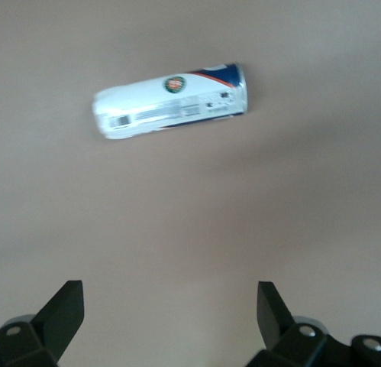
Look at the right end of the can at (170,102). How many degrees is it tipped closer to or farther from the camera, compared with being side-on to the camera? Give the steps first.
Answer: Ends: right (246,86); left (95,119)
Axis, left to right (right, down, forward): x=0.98, y=-0.19, z=-0.06
Result: 4° closer to the camera
